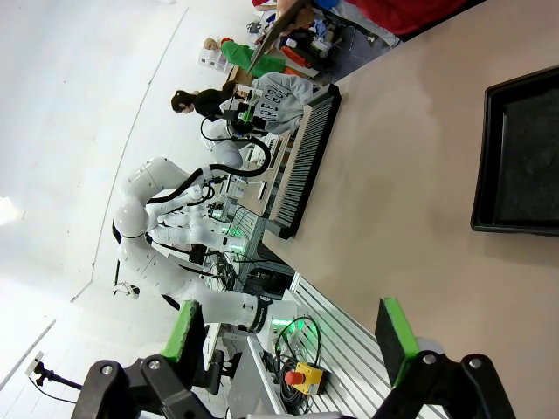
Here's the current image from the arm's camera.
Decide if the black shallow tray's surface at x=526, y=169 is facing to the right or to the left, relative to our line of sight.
left
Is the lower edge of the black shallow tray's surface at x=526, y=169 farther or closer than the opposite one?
closer
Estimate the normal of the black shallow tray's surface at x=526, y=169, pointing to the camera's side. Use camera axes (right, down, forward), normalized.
[-0.92, -0.31, -0.22]
